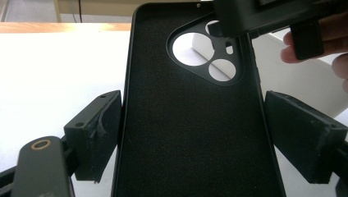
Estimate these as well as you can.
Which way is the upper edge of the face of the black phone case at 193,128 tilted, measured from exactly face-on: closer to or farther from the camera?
farther
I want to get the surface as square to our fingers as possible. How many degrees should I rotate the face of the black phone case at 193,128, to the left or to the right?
turn it 3° right
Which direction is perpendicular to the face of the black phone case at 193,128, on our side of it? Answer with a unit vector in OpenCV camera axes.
(-0.04, -0.38, -0.92)
